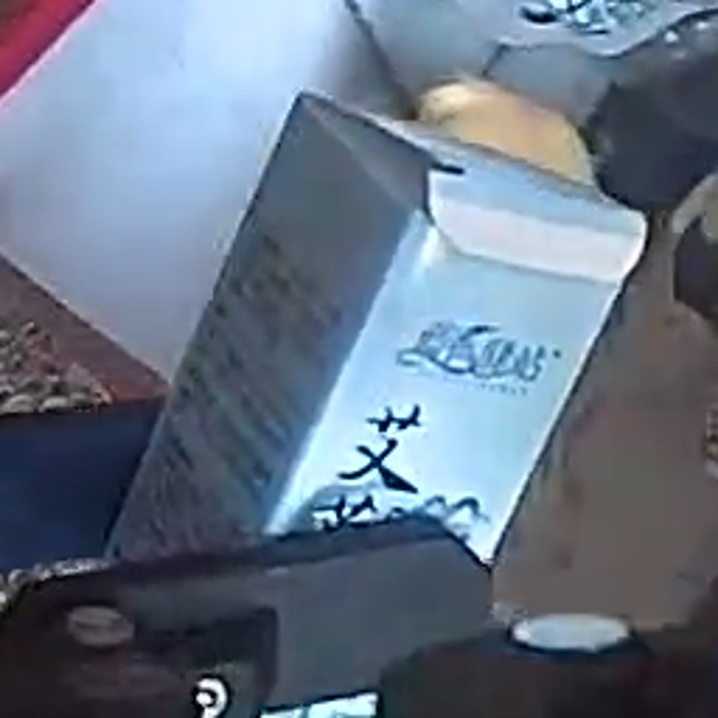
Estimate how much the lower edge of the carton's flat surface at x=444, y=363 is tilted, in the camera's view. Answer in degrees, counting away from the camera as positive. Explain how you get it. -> Normal (right, down, forward): [0.36, 0.52, -0.77]
Result: 35
